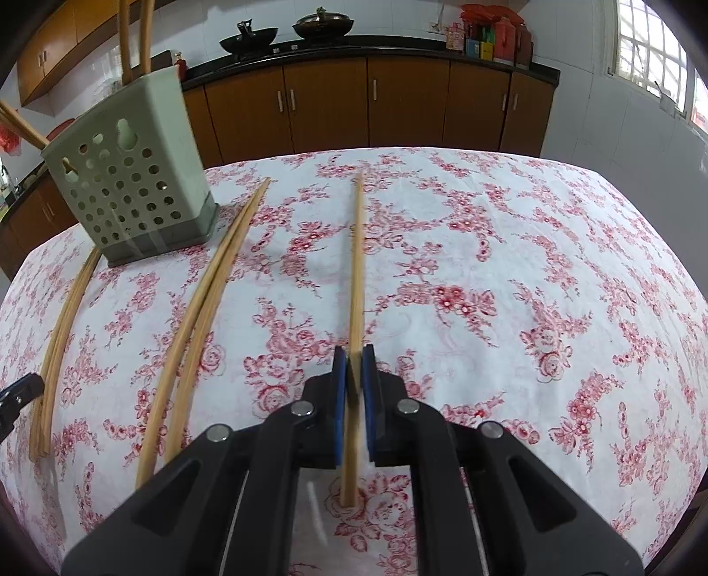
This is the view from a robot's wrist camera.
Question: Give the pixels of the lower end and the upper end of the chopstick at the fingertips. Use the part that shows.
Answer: (349,506) and (360,172)

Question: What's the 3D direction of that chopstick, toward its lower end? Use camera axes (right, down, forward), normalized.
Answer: [-0.03, 0.76, -0.65]

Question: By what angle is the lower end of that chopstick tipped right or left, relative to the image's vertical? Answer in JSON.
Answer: {"direction": "left", "degrees": 2}

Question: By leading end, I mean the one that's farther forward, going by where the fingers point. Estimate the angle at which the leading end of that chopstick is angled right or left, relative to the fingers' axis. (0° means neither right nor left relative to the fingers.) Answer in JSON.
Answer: {"direction": "right", "degrees": 2}

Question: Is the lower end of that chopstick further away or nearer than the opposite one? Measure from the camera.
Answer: nearer

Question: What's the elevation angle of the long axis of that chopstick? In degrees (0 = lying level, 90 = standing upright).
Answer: 1°

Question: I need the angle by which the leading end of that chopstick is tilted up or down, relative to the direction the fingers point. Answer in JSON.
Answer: {"direction": "up", "degrees": 35}

